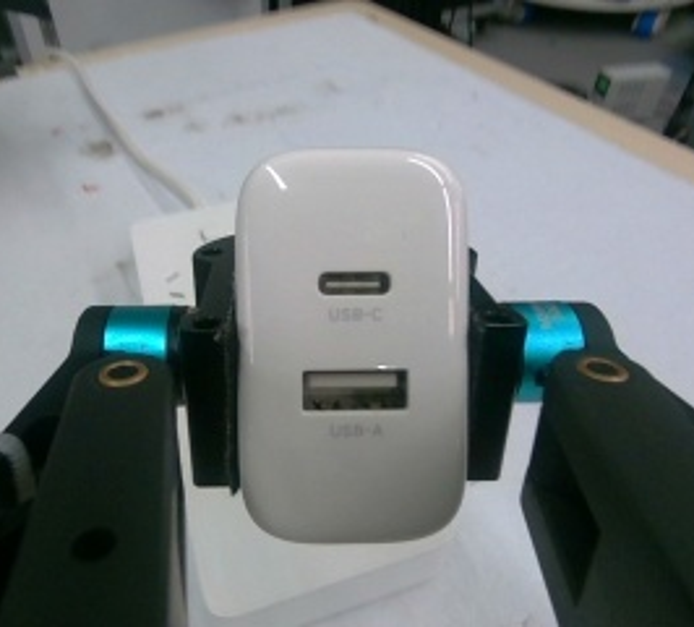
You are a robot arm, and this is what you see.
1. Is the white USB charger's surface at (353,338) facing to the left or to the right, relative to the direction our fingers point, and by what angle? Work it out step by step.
Normal (right, down, forward): [0.06, 0.01, -1.00]
Fingers: [-0.11, -0.30, 0.95]
Result: 3 degrees to the left
